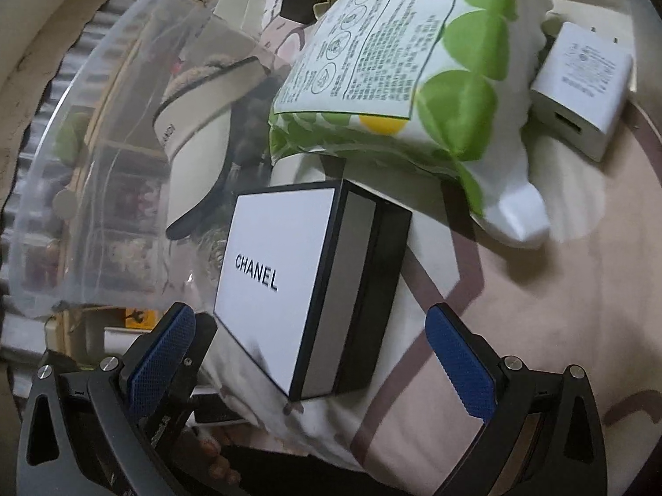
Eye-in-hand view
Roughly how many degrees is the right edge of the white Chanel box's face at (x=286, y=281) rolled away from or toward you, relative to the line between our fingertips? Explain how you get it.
Normal (right, down, forward): [-0.75, -0.14, -0.65]
Line between the fingertips: [1.00, 0.00, 0.07]
Result: 53 deg toward me.
